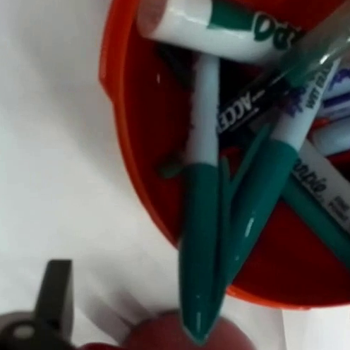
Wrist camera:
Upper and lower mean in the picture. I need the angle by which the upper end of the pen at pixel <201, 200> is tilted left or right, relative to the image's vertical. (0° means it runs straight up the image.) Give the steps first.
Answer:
Ends: upper <207, 53>; lower <196, 343>
Result: Right by 2°.
